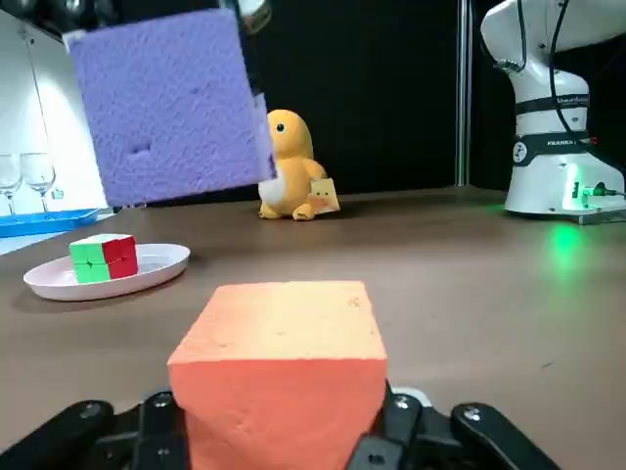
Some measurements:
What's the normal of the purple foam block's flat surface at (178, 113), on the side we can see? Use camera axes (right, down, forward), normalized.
[0.09, 0.14, -0.99]
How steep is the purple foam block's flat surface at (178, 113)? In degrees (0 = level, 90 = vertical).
87°
